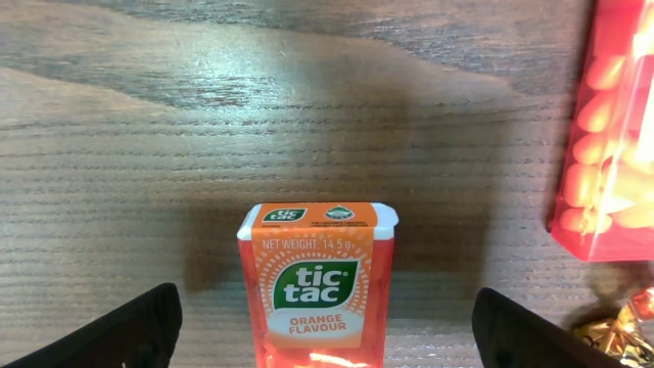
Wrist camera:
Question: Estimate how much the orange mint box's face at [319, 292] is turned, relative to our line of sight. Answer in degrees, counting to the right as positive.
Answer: -2

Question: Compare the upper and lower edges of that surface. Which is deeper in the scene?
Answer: The lower edge.

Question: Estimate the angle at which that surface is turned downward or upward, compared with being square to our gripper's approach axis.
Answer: 7° upward.

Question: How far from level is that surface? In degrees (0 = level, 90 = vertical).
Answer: 1°.

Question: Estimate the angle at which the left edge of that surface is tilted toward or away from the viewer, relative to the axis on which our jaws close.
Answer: 3° toward the viewer.

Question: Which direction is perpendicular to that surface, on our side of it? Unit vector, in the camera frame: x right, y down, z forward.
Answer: x=0.00, y=0.33, z=-0.94

